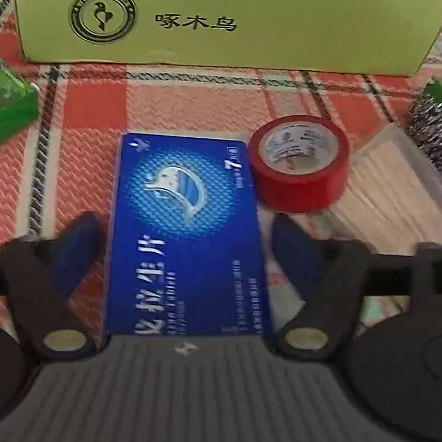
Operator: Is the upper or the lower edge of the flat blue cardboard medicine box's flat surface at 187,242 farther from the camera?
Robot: Upper.
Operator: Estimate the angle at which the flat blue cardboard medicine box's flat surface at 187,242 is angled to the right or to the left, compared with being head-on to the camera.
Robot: Right by 8°.
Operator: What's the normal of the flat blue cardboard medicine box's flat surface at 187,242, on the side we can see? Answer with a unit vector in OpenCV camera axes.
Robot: (0.19, -0.53, -0.82)
